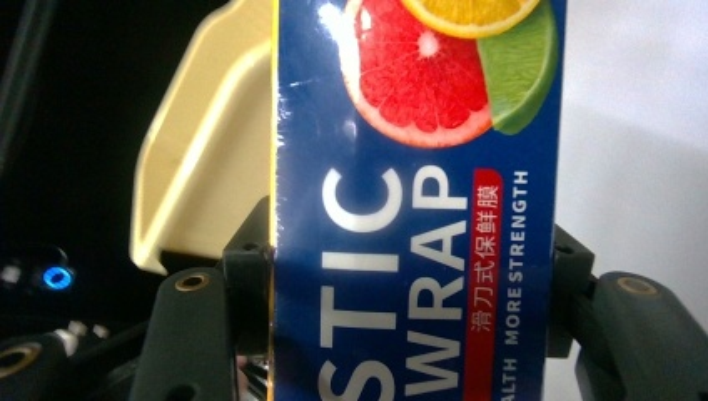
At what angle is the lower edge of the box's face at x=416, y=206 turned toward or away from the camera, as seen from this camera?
4° away
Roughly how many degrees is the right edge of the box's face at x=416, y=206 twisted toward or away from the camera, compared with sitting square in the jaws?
4° toward
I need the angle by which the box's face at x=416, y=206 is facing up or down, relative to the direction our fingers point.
15° up
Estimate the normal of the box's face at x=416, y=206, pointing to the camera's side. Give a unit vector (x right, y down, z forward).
[-0.07, 0.06, -1.00]
